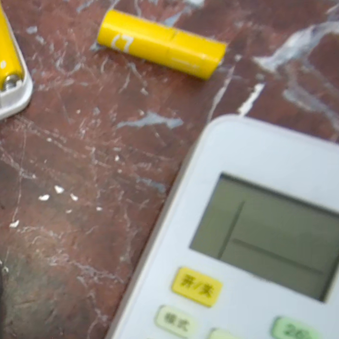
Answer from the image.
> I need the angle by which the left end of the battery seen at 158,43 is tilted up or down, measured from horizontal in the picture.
Up by 19 degrees
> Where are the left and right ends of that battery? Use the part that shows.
101,24 and 219,64
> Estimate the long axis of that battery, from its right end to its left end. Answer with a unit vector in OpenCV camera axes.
x=-0.88, y=-0.46, z=-0.14
